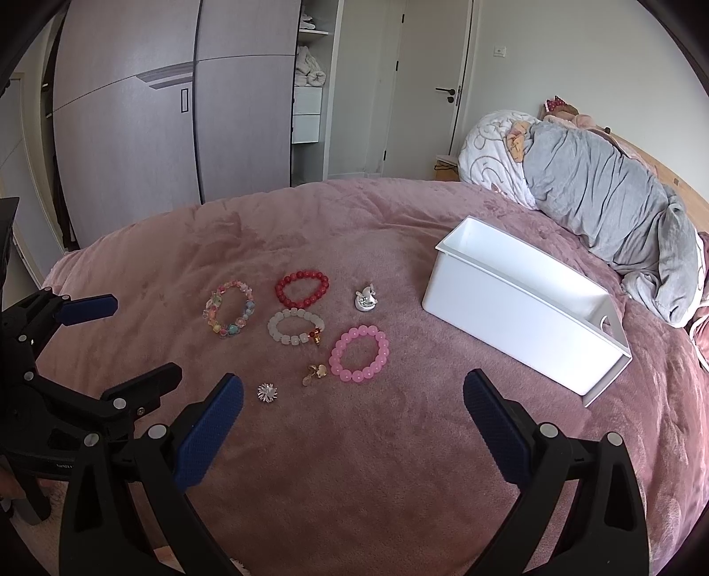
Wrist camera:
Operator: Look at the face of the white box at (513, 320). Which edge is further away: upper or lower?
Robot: The lower edge.
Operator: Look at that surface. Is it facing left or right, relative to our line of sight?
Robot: Left.
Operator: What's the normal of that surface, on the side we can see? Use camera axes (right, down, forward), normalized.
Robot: (-0.58, 0.50, -0.65)
